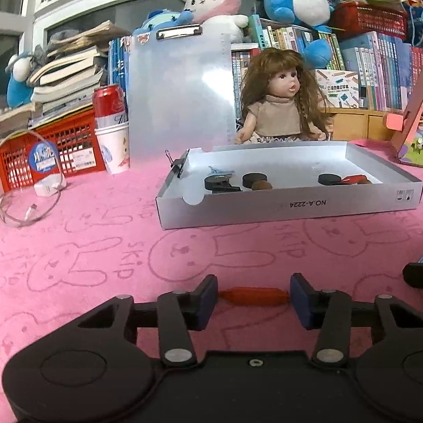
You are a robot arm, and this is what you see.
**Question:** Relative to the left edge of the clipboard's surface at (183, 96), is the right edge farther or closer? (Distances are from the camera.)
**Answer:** closer

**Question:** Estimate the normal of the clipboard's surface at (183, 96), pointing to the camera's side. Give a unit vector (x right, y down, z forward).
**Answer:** x=-0.07, y=0.14, z=-0.99

